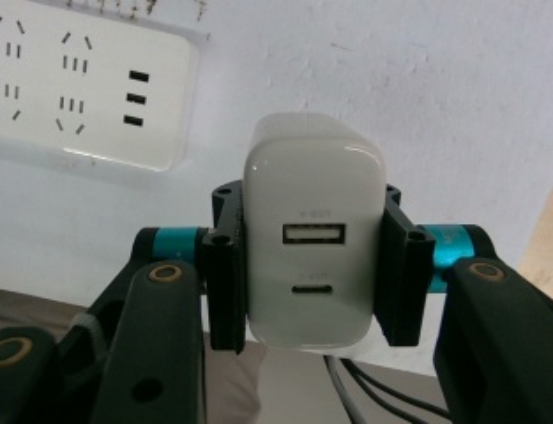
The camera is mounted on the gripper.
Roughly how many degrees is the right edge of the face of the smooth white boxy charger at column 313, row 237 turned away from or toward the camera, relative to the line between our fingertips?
0 degrees
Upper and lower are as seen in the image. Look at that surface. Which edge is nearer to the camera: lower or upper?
Upper
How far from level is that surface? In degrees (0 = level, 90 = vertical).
2 degrees
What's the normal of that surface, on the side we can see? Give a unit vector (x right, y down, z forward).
(0.04, 0.29, -0.96)
